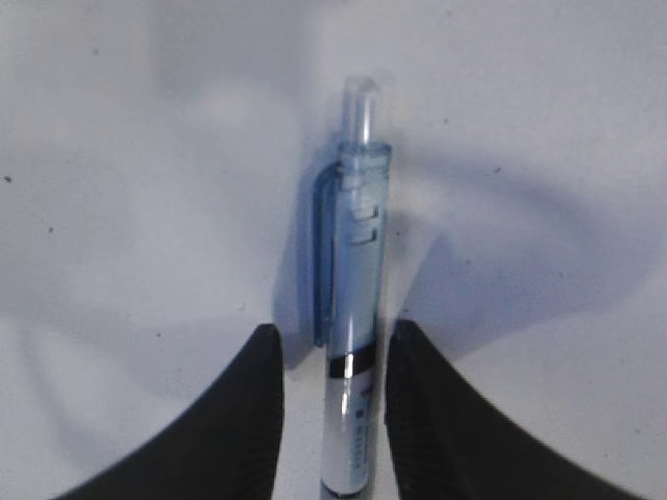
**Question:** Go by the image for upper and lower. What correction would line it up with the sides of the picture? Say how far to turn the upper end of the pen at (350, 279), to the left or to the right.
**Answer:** Turn it to the left by 3°

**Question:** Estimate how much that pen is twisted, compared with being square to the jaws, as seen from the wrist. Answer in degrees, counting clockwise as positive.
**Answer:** 2

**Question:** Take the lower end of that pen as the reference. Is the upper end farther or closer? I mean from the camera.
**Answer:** Closer

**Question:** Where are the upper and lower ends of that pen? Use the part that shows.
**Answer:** (360, 79) and (339, 497)

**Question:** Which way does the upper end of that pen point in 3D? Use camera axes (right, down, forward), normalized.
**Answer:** [0.04, -0.94, -0.33]

